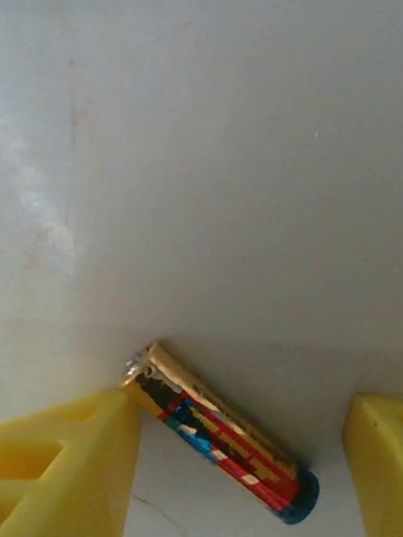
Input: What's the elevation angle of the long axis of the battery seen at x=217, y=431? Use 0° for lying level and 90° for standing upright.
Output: 5 degrees
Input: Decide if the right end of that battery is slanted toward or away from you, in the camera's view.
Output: Away
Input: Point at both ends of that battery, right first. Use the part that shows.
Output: x=311, y=510 and x=131, y=359
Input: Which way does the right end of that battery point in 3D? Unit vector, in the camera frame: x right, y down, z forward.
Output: (0.75, 0.66, 0.08)
